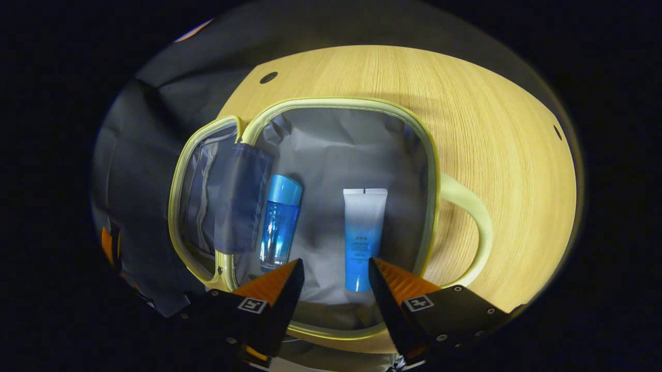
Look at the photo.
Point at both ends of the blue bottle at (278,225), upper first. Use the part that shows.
(289,176) and (272,273)
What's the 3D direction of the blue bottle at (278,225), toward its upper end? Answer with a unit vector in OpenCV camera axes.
x=0.20, y=-0.98, z=0.06
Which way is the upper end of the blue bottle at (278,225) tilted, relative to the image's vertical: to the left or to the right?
To the right
